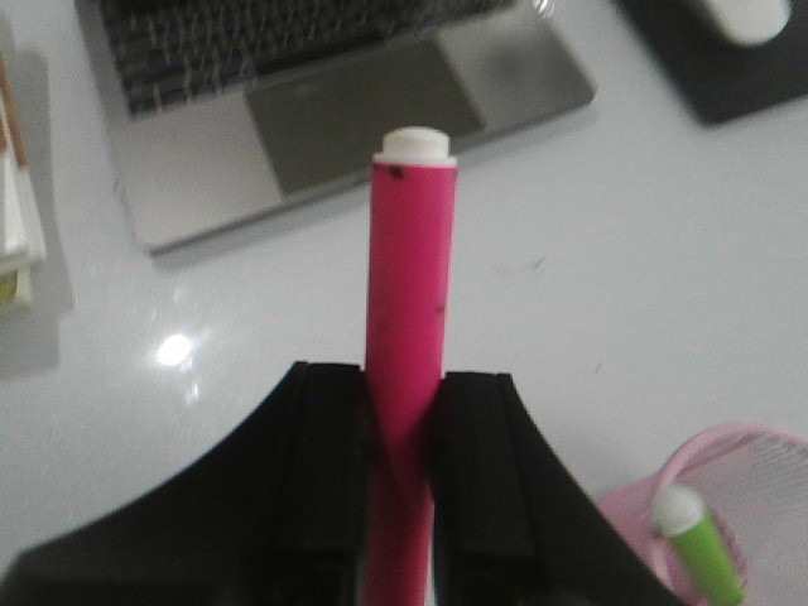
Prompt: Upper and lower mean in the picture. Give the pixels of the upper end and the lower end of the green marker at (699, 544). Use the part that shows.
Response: (666, 488) and (734, 605)

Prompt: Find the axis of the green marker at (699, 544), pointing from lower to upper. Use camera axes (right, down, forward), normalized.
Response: (-0.53, -0.76, -0.38)

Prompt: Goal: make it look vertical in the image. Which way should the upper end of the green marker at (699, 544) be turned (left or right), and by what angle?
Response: Turn it right by 30°

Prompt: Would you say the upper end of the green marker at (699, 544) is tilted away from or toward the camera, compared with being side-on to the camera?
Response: Toward

